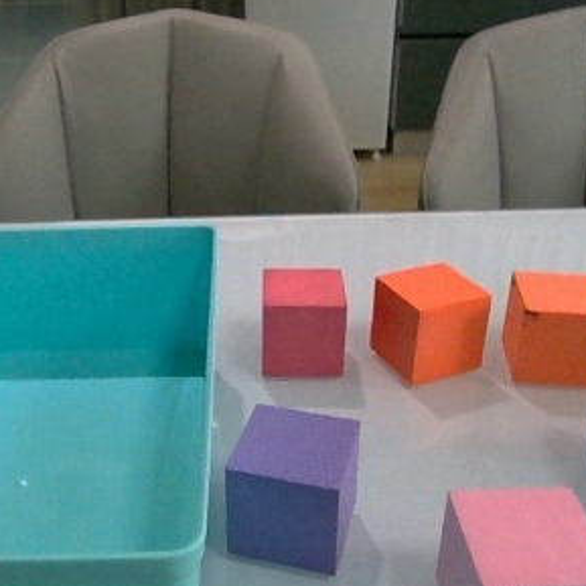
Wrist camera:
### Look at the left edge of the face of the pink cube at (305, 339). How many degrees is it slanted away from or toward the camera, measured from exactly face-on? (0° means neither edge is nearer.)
3 deg toward

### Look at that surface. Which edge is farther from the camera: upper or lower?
lower

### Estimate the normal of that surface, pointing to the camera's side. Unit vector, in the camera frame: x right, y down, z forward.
[0.04, 0.48, -0.88]

